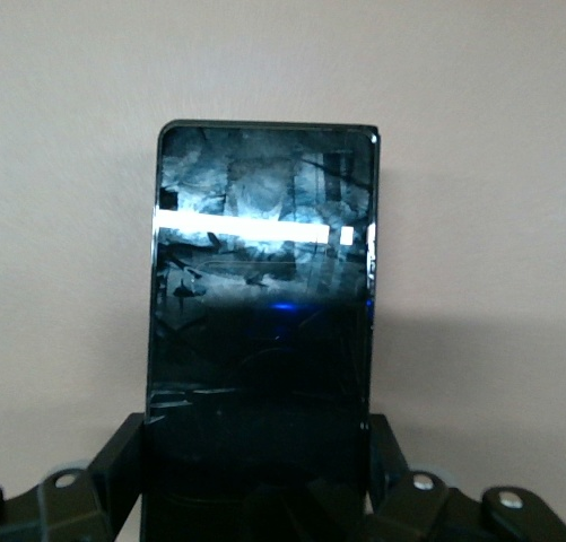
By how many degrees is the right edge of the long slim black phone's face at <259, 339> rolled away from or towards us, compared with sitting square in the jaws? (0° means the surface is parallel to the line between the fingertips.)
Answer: 3° towards us
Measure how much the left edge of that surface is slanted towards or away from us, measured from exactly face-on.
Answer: 7° away from us
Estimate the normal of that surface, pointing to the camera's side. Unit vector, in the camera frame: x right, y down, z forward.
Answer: (-0.06, 0.01, -1.00)
